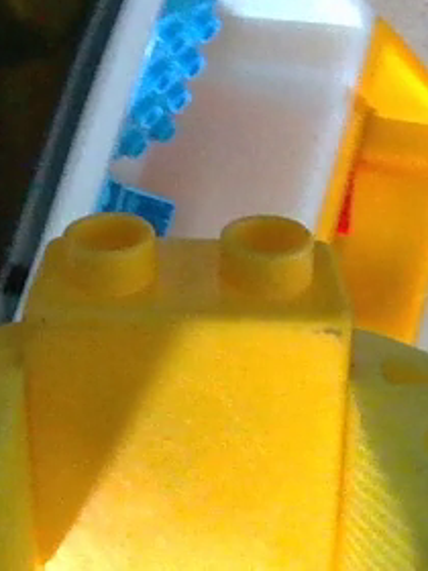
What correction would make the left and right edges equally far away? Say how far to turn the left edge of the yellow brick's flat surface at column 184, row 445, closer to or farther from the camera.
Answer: Turn it farther from the camera by 1°.
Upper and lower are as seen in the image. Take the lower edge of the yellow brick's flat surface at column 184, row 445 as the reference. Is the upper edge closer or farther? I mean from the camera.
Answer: Closer.
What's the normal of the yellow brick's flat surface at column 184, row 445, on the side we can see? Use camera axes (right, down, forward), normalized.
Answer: [0.05, 0.44, -0.90]
